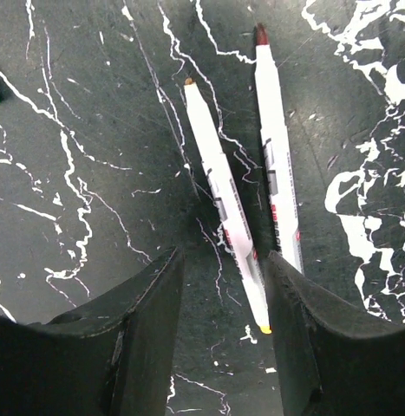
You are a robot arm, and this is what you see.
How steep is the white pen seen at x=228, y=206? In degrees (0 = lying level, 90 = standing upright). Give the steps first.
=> Ends: lower x=269, y=333; upper x=188, y=78
Axis, upper to lower (right, down, forward): [0.30, 0.84, 0.44]
Up: [-0.07, 0.48, -0.88]
Result: 0 degrees
